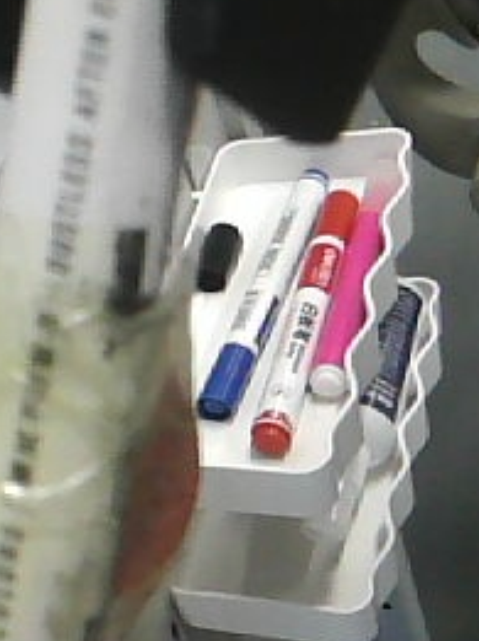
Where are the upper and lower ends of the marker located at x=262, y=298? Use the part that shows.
x=317, y=169 and x=211, y=421
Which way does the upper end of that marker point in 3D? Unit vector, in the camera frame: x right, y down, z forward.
(0.27, -0.67, 0.69)
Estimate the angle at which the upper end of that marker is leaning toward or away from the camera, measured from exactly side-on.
Away from the camera by 46 deg
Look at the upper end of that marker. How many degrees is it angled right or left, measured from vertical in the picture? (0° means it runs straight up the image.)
Right by 23 deg
